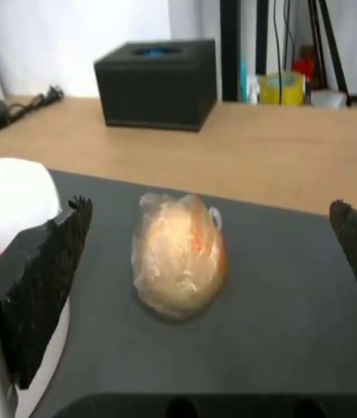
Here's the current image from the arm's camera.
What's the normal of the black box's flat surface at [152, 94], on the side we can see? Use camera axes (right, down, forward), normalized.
(-0.35, 0.57, -0.74)
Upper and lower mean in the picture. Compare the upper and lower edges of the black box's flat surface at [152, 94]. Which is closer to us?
the upper edge
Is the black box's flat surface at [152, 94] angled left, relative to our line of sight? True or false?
true
